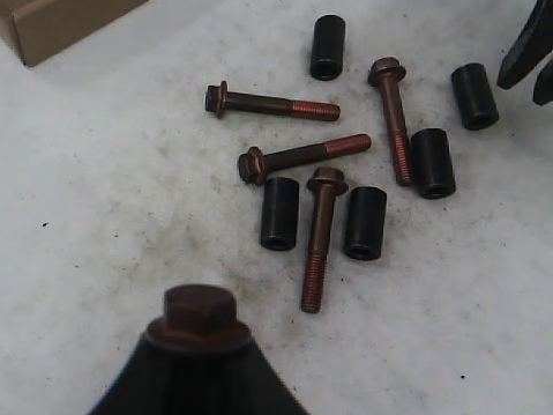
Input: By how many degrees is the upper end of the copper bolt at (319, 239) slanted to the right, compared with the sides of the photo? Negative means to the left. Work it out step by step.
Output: Ends: upper (330, 167); lower (309, 313)
Result: 8
